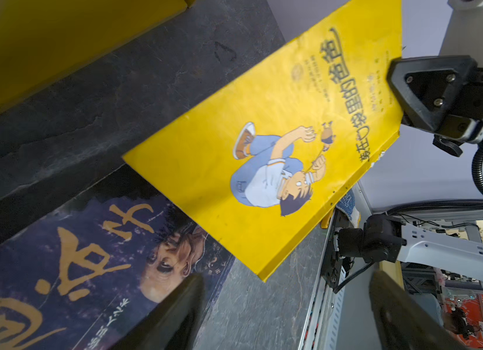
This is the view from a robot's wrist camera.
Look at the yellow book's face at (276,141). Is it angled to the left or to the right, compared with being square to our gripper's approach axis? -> To the right.
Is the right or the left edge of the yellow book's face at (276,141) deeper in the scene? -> The right edge.
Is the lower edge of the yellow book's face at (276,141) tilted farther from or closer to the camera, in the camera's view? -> Farther from the camera.
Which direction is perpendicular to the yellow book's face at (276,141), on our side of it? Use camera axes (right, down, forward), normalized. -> (0.32, 0.37, -0.88)
